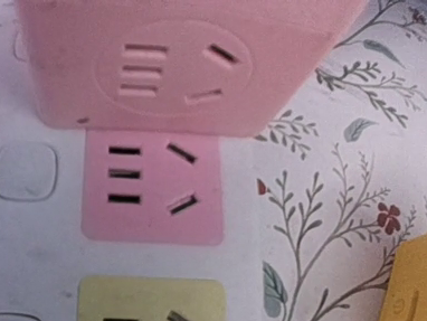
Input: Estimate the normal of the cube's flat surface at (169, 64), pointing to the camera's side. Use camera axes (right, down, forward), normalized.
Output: x=0.07, y=0.91, z=-0.42
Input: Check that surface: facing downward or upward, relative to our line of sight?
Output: Downward.
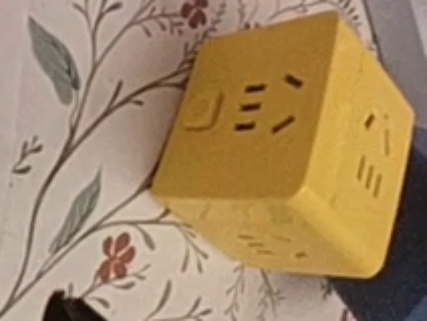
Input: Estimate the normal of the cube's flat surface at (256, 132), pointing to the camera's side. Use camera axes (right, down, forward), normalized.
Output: x=-0.57, y=-0.45, z=-0.69
